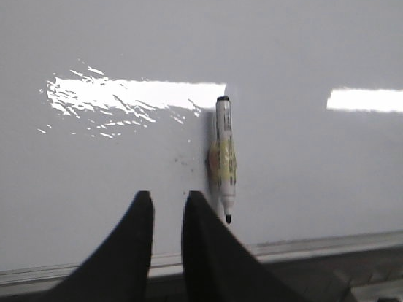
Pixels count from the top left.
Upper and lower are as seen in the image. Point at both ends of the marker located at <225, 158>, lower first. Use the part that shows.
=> <228, 223> and <223, 96>
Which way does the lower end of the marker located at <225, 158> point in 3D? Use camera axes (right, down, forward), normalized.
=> (0.01, 0.97, -0.24)
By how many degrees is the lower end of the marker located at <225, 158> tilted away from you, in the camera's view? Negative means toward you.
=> -13
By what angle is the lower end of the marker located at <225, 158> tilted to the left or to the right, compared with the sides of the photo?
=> right by 3°
